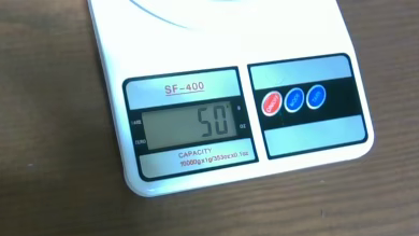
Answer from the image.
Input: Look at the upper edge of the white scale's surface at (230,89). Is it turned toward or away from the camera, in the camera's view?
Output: away
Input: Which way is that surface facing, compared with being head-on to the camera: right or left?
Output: right
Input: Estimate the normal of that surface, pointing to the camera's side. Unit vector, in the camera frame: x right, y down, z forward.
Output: (0.37, -0.31, -0.87)
